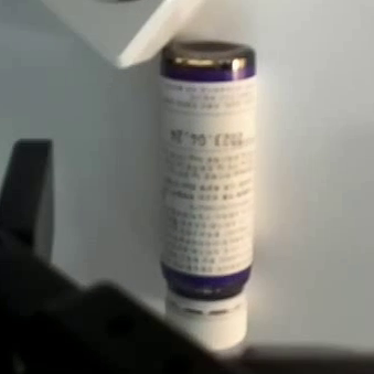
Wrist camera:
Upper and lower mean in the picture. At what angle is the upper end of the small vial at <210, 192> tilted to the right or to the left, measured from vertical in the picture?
0°.
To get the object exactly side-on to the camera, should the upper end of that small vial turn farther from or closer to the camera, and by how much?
Turn it 22° farther from the camera.
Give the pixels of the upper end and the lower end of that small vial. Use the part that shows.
<211, 42> and <209, 349>
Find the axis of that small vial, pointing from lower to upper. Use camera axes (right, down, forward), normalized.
(0.00, -0.94, -0.35)
